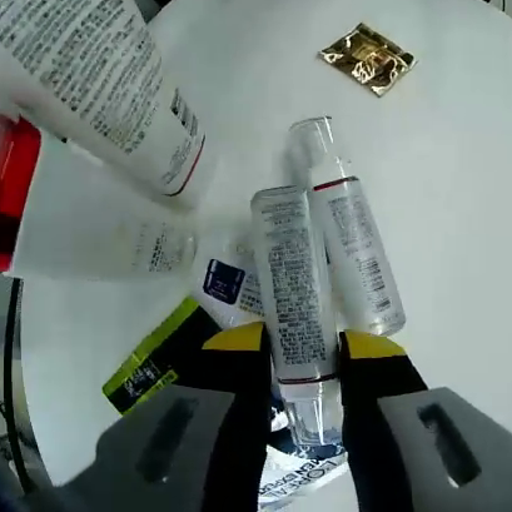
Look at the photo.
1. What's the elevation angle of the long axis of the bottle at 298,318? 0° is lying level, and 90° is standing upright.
4 degrees
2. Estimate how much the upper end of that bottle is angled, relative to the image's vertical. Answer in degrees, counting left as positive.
10
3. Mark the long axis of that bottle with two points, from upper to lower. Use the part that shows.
277,187 and 322,446
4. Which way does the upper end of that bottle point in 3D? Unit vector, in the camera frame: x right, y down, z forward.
(-0.14, -0.99, 0.02)
